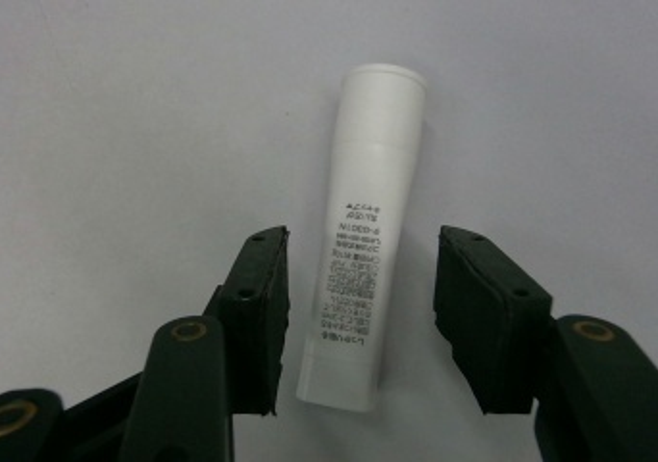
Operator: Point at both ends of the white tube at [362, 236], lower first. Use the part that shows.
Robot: [335, 406] and [390, 65]
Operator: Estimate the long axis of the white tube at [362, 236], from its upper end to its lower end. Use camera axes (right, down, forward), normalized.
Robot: [-0.16, 0.99, -0.04]
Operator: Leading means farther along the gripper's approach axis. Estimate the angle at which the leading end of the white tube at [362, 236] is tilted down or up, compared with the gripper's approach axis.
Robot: 70 deg up.
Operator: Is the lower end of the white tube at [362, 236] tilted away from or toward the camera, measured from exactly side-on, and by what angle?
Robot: 3 deg toward.
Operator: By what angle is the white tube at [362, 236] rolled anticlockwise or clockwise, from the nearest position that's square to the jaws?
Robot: 10 deg clockwise.
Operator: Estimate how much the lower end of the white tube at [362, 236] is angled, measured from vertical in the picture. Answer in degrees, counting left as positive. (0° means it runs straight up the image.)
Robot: 9
